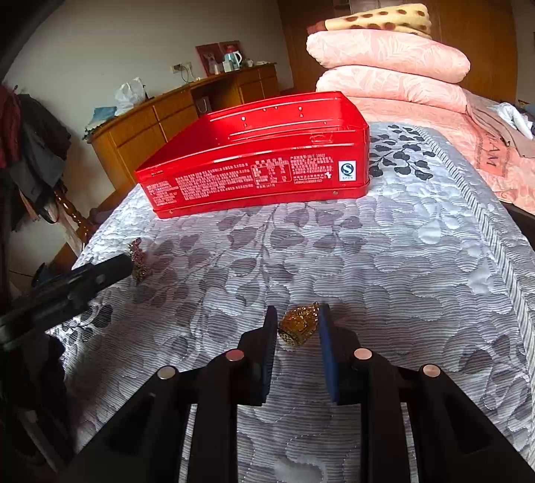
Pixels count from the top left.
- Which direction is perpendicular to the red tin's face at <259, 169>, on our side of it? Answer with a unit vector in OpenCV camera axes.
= (-0.14, 0.71, -0.69)
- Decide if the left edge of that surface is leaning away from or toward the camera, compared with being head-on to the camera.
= away
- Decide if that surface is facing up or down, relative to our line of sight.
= down
